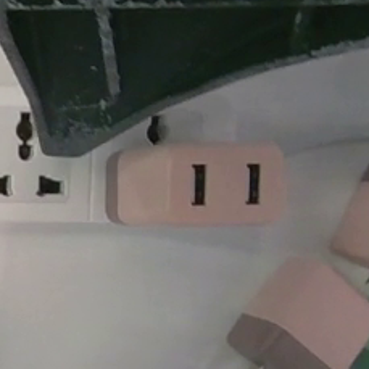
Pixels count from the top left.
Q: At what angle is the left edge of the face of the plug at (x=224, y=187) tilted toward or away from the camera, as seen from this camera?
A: toward the camera by 33 deg
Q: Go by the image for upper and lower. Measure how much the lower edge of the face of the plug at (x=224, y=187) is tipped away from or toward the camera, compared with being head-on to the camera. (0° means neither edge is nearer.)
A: away from the camera by 3 deg
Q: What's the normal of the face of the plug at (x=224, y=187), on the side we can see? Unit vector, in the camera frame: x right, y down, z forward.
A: [0.50, 0.04, -0.86]
